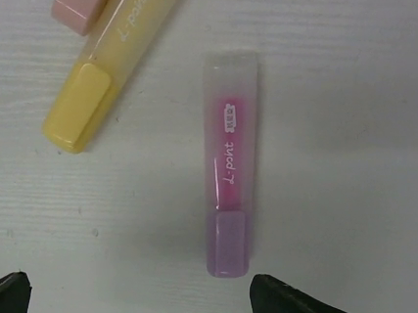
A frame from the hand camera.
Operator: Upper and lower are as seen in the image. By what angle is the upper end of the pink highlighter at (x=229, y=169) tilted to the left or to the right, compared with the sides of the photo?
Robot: 1° to the right
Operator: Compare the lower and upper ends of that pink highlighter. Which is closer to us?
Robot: the upper end
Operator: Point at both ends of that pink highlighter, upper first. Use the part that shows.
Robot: (x=231, y=53) and (x=227, y=277)
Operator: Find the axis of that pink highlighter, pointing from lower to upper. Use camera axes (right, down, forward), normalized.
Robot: x=-0.02, y=-0.97, z=-0.22
